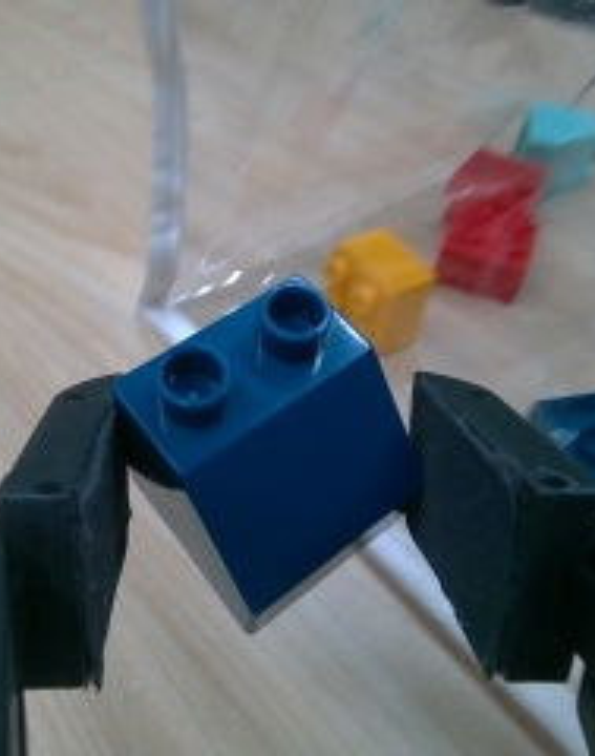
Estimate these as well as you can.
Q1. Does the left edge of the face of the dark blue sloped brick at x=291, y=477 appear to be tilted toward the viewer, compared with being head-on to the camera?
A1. Yes.

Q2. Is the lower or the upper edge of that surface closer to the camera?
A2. Upper.

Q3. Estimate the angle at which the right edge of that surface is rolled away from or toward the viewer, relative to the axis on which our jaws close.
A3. Away by 21 deg.

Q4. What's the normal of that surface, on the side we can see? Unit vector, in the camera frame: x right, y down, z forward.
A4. (0.47, 0.13, -0.87)

